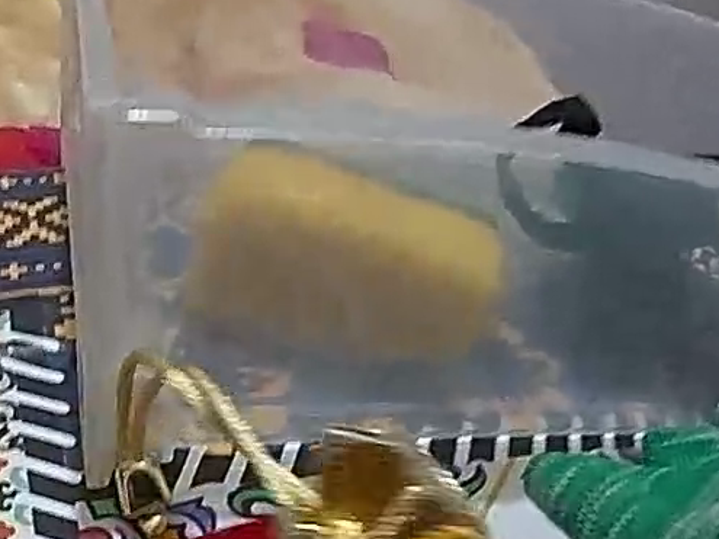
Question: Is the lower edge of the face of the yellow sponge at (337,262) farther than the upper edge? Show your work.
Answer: Normal (right, down, forward): (0.29, 0.62, -0.73)
Result: yes

